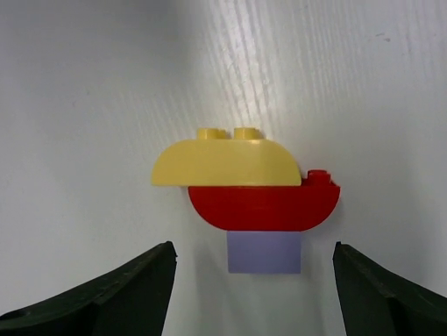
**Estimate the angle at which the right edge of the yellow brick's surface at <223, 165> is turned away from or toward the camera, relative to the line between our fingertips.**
Toward by 4°.

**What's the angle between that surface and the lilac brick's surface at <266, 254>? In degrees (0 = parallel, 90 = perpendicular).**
1°.

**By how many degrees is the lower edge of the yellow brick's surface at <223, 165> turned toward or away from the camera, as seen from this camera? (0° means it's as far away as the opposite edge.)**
Away by 2°.

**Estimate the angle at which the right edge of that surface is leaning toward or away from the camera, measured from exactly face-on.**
Toward by 11°.

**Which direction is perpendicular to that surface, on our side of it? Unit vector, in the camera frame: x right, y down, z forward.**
(-0.19, 0.05, -0.98)

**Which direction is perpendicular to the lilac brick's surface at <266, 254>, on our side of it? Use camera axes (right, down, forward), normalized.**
(-0.18, 0.04, -0.98)

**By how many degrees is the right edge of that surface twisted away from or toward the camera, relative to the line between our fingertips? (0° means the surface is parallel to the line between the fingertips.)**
Toward by 3°.

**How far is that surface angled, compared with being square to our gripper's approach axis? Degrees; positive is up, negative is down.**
41

